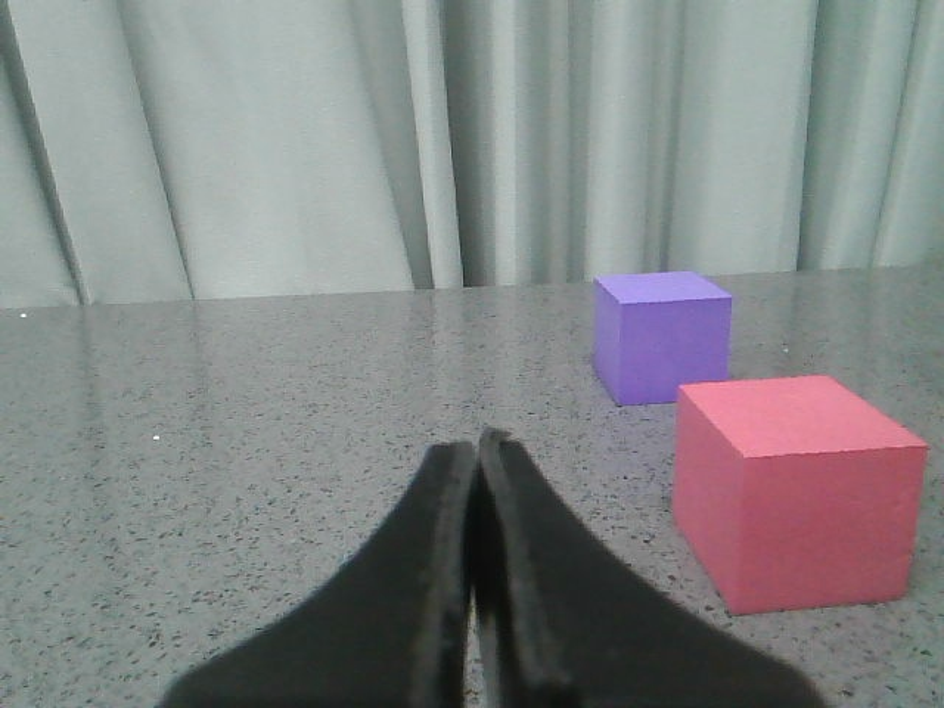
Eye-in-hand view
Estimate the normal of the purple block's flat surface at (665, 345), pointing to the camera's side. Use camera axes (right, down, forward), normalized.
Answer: x=0.06, y=0.35, z=-0.94
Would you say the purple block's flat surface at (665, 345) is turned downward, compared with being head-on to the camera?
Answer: yes
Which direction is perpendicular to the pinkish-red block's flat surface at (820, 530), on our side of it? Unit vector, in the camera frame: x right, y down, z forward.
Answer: x=0.04, y=0.35, z=-0.94
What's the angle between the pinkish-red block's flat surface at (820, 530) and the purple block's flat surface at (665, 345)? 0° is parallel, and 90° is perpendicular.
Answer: 1 degree
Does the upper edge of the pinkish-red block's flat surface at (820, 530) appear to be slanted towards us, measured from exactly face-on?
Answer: yes
